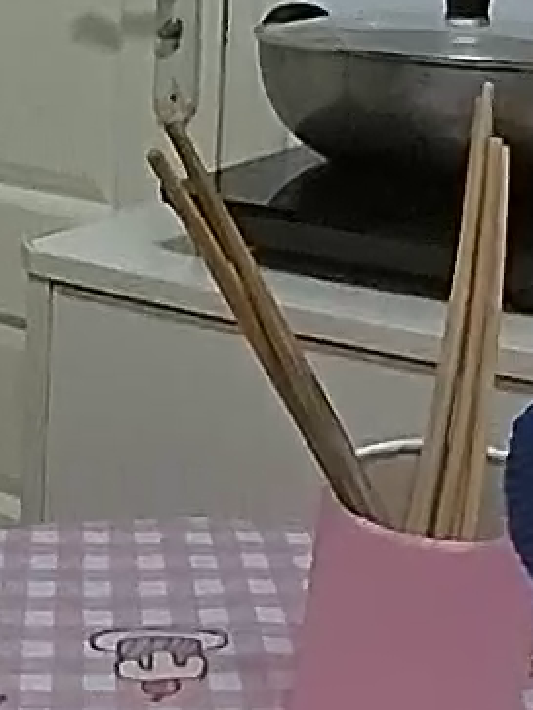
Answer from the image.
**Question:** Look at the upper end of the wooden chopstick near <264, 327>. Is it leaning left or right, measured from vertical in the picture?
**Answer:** left

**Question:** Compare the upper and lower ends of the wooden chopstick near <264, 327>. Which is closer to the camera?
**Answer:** upper

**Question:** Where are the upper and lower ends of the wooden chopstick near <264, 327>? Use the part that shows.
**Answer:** <156, 137> and <370, 518>

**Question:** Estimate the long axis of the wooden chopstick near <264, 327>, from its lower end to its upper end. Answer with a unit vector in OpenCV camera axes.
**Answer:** [-0.45, -0.79, -0.43]

